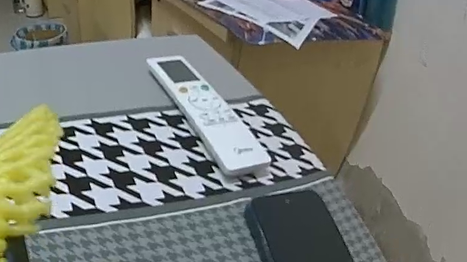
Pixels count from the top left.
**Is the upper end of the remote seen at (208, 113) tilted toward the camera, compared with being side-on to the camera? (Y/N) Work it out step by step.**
Ends: upper (154, 51); lower (256, 180)
Axis, lower to upper (right, down, forward): [-0.51, -0.59, 0.62]
Result: N

